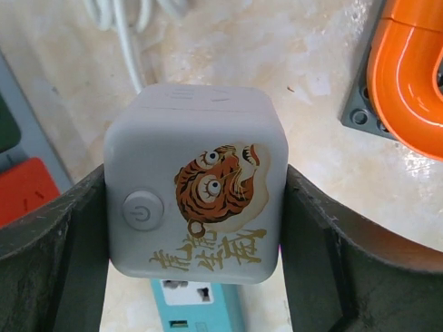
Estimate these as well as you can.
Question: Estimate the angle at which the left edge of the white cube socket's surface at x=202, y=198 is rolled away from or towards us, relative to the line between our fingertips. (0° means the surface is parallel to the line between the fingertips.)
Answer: 1° away

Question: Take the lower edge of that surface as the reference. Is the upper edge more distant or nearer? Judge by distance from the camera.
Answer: Nearer

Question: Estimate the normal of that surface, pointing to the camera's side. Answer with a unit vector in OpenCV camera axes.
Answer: (0.03, 0.37, -0.93)

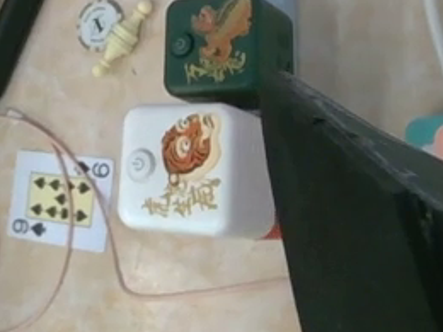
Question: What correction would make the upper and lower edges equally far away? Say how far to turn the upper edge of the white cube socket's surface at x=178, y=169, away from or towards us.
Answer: Turn it 5° towards us

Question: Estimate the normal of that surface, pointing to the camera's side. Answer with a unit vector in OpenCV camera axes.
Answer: (-0.39, -0.07, -0.92)

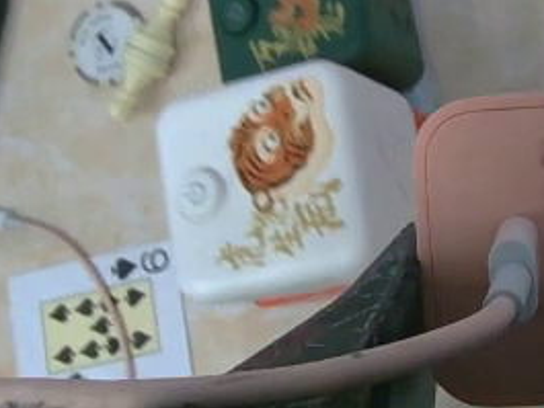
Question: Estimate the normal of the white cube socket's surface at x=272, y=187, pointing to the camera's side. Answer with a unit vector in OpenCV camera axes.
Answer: (-0.46, -0.05, -0.89)

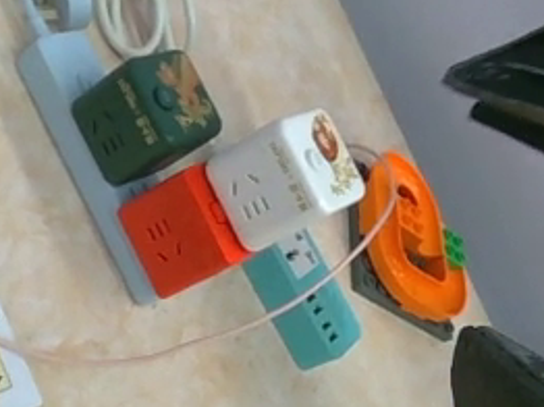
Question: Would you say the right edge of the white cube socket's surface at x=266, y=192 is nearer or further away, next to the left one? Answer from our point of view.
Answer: Nearer

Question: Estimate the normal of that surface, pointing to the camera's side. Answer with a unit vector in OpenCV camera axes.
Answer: (-0.47, 0.23, -0.85)

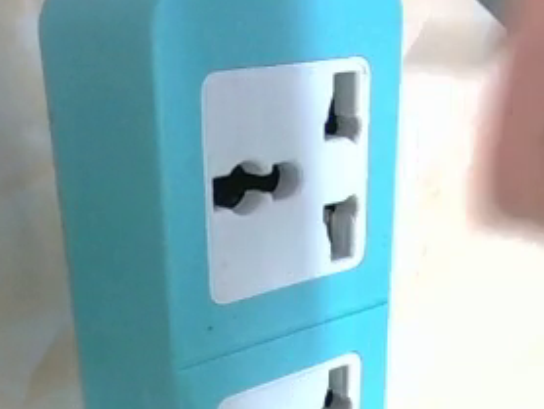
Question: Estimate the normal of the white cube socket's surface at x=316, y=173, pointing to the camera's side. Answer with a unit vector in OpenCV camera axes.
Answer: (0.64, 0.11, -0.76)

